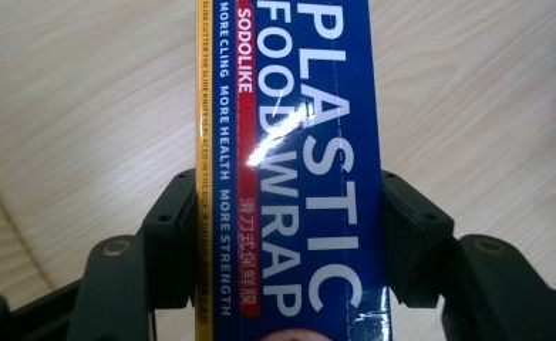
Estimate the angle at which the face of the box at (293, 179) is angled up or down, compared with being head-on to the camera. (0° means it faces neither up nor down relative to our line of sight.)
8 degrees up

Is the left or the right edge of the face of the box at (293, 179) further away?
Right

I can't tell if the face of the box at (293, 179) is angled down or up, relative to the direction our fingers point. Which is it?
Up

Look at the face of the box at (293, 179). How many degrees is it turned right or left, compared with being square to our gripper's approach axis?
5 degrees right

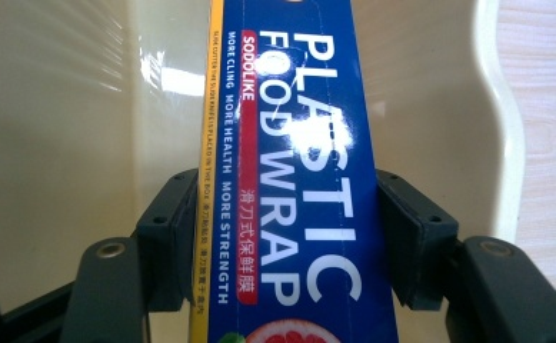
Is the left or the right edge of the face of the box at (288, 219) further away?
Right

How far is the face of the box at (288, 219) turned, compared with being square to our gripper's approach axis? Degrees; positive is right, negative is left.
9

